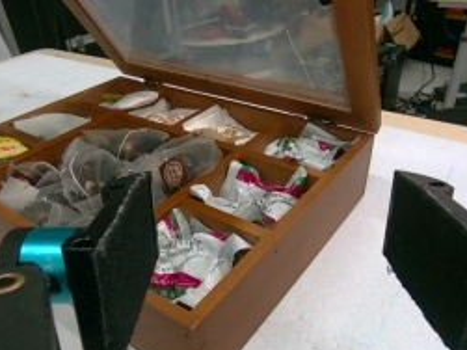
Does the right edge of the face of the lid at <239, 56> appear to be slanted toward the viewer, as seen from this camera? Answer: Yep
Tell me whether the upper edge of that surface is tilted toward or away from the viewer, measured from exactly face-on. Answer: Toward the viewer
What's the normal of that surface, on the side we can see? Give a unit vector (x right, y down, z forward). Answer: [-0.52, 0.75, -0.41]
